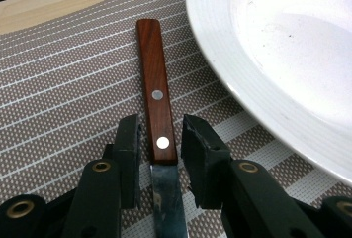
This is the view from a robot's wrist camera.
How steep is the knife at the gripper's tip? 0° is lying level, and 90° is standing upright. 5 degrees
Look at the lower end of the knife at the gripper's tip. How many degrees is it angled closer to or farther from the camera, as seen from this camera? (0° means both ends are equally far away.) closer by 24 degrees
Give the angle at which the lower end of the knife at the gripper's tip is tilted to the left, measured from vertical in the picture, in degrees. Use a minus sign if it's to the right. -7
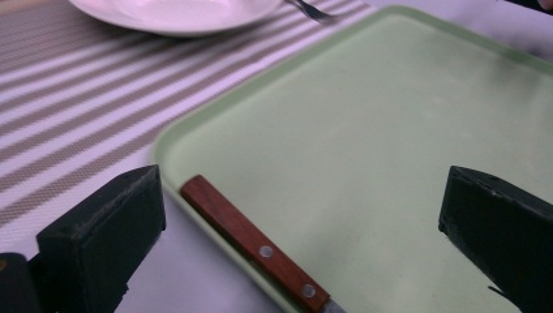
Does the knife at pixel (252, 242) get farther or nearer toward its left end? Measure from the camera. farther
